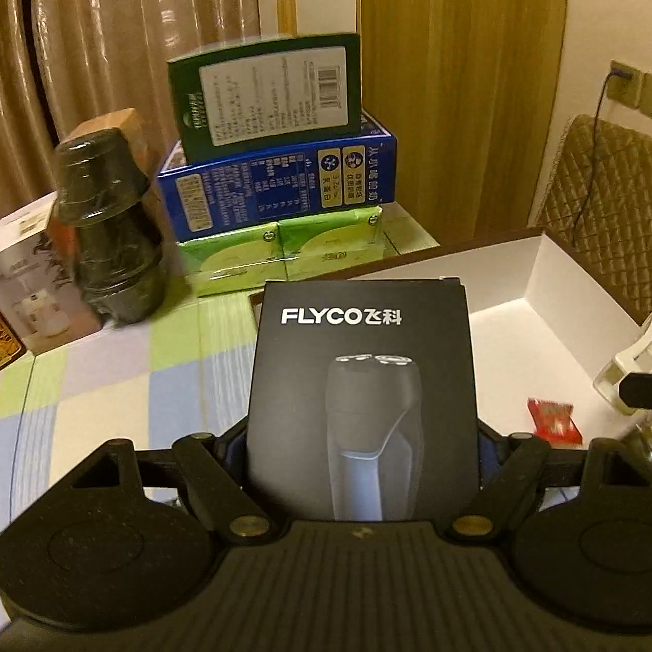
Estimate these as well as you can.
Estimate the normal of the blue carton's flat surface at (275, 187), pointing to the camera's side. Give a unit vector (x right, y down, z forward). [0.19, 0.71, -0.68]
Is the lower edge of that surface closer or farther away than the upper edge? Farther away
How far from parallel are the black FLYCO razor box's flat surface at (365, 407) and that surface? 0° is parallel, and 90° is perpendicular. 73°
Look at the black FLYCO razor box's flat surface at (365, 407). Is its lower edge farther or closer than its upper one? Closer
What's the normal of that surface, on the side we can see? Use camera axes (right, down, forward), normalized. [-0.09, -0.42, -0.90]
